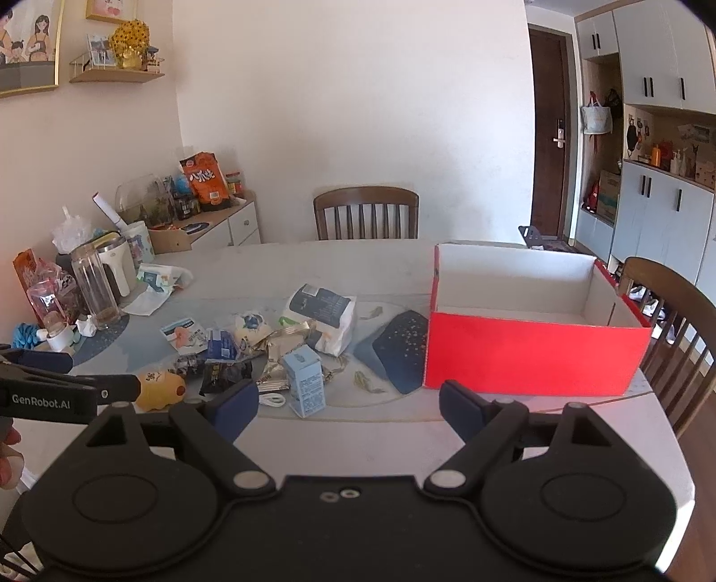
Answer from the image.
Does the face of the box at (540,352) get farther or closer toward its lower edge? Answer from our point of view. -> farther
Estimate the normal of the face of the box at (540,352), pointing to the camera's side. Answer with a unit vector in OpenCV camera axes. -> x=-0.25, y=0.50, z=-0.83
